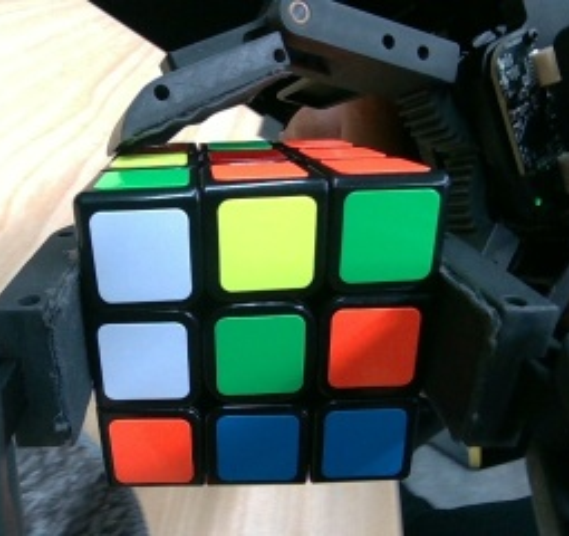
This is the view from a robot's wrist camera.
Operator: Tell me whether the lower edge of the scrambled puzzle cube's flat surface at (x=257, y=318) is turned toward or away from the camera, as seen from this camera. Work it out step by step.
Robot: Normal (right, down, forward): (0.16, 0.29, -0.95)
Result: away from the camera
